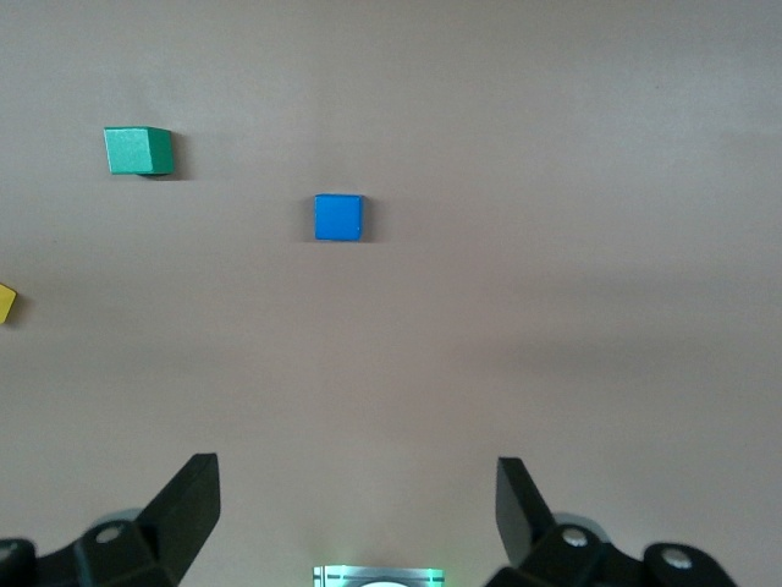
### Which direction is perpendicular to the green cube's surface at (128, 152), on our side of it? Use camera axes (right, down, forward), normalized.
x=-0.01, y=0.25, z=-0.97

